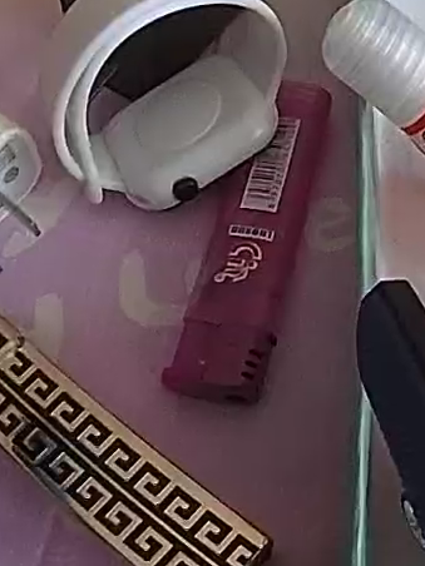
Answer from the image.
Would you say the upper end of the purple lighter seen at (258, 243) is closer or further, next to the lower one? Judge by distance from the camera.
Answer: Further.
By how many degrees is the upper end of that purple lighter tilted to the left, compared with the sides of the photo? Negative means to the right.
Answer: -19
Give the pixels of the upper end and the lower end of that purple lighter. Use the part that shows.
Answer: (311, 84) and (201, 400)
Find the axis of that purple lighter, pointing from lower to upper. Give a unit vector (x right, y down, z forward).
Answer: [0.32, -0.87, 0.37]
